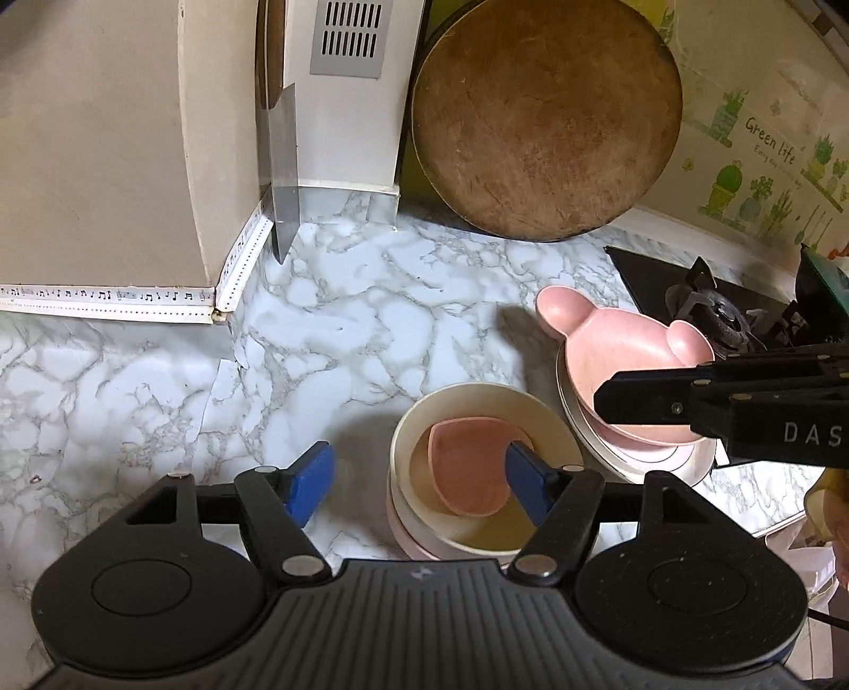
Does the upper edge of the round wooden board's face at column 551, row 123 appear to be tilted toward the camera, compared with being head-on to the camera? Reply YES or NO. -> YES
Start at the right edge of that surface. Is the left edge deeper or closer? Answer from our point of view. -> Closer
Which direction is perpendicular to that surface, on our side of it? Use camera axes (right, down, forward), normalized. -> [0.14, 0.78, -0.61]
